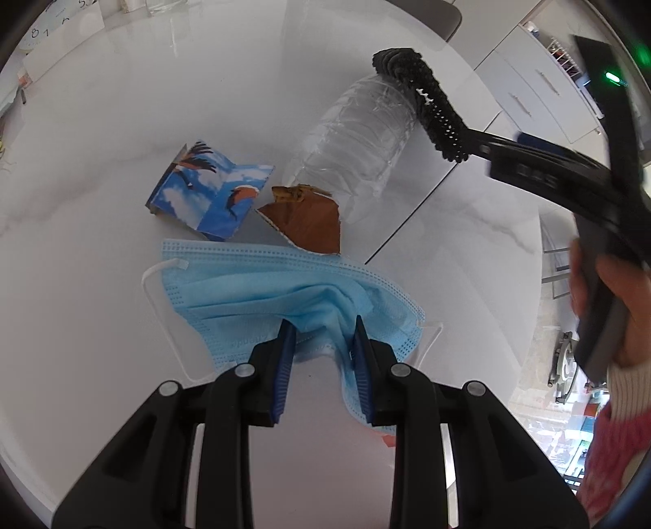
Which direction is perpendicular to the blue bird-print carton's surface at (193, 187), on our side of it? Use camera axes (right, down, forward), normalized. x=0.65, y=0.01, z=-0.76
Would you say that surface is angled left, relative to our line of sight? No.
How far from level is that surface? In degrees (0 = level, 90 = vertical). 28 deg.
